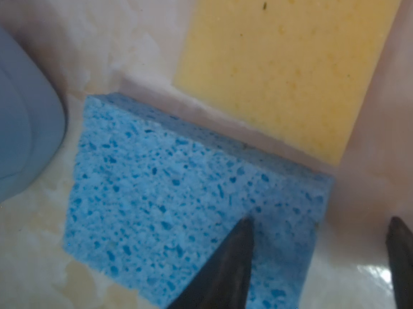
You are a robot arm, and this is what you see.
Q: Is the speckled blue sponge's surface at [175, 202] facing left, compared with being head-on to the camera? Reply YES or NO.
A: YES
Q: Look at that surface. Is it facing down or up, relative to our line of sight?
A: down
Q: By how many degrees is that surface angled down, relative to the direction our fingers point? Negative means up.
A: -24
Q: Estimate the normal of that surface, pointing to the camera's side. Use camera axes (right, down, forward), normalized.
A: (-0.60, 0.25, -0.76)
